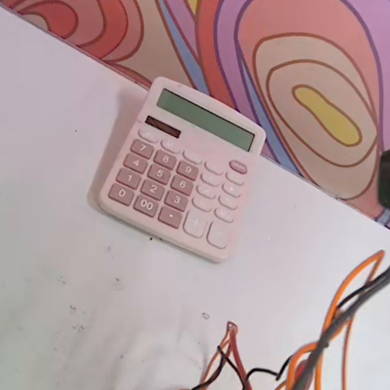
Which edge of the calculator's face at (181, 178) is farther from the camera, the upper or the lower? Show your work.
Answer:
Normal (right, down, forward): [0.31, -0.54, -0.78]
Result: the upper edge
